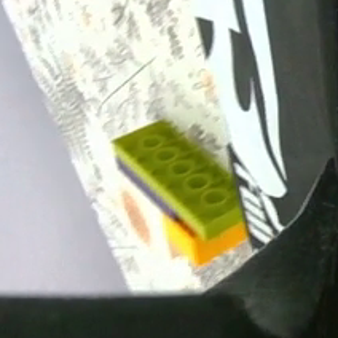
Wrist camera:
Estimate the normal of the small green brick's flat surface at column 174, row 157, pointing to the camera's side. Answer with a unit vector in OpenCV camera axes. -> (-0.15, -0.80, -0.59)
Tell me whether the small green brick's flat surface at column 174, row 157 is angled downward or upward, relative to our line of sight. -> up
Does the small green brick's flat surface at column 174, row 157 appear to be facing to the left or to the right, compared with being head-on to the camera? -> left
